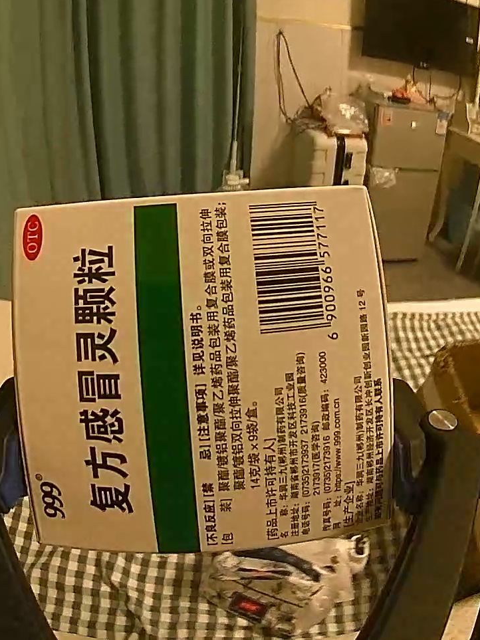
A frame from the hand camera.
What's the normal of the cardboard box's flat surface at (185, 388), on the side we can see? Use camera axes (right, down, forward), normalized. [0.01, 0.08, -1.00]
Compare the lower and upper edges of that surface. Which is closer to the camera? upper
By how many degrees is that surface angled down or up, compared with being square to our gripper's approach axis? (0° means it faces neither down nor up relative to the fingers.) up by 23 degrees
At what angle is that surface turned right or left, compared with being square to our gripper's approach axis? left by 6 degrees
